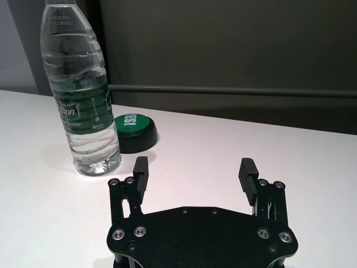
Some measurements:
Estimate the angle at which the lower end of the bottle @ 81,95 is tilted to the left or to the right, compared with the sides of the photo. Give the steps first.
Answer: Ends: lower 101,174; upper 57,0
Result: 14° to the right
